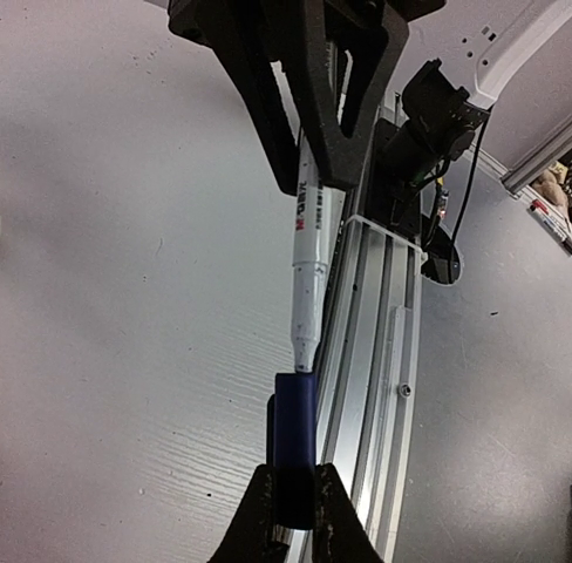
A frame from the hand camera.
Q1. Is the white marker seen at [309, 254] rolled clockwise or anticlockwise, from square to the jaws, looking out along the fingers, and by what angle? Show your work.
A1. Ends: upper [312, 135]; lower [306, 372]
Axis, lower to upper (right, down, forward): (0.04, -0.99, 0.16)
Fingers: (0.03, -0.45, 0.89)
Result: clockwise by 3°

